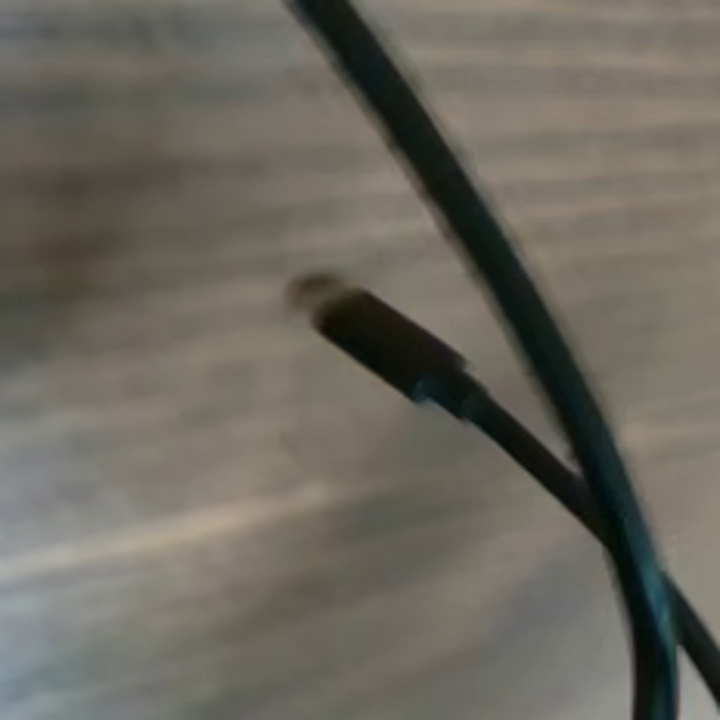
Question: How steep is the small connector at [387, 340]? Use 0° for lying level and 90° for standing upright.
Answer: 5 deg

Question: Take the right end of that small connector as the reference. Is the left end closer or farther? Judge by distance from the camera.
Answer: closer

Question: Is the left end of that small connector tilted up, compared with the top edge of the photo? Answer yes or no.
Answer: yes

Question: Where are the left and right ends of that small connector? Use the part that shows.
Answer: [294, 280] and [476, 399]

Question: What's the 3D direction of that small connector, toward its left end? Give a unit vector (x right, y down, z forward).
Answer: (-0.62, -0.38, -0.68)

